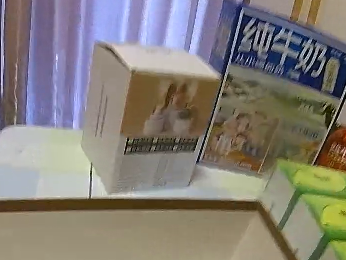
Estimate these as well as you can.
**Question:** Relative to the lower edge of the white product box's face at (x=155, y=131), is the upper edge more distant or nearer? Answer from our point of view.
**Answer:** nearer

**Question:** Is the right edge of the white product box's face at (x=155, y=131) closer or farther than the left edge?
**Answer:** farther

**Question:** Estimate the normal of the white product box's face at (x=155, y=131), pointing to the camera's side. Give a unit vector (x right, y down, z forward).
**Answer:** (0.44, 0.50, -0.75)

